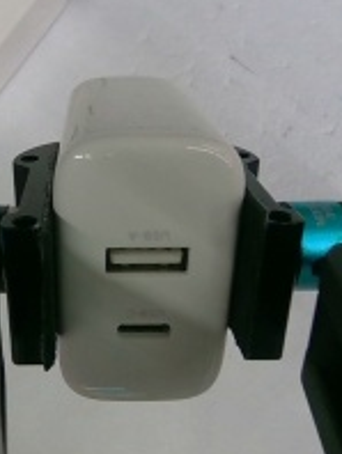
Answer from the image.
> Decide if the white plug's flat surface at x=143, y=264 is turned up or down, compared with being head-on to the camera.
down
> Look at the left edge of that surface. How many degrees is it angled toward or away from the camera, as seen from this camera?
toward the camera by 7°
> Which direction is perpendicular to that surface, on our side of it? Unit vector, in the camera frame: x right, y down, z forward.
(0.16, 0.40, -0.90)
